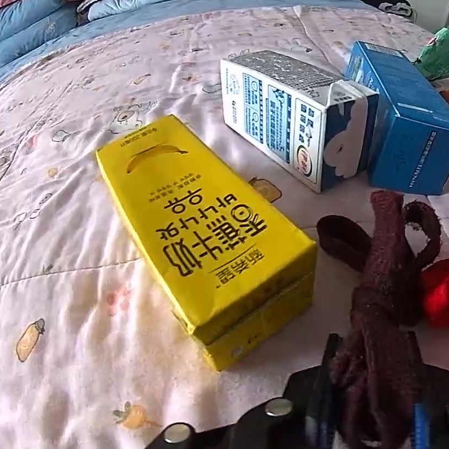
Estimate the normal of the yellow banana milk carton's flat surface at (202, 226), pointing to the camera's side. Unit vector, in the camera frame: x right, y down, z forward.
(-0.13, -0.69, -0.71)
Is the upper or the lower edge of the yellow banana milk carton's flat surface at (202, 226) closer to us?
lower
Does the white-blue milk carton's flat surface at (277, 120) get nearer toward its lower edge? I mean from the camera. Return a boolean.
false
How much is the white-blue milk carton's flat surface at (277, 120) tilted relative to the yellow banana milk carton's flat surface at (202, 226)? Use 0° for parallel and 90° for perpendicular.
90 degrees
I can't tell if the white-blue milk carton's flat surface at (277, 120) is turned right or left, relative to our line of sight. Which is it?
left
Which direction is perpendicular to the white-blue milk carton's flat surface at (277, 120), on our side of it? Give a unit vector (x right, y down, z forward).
(-0.86, 0.44, -0.26)
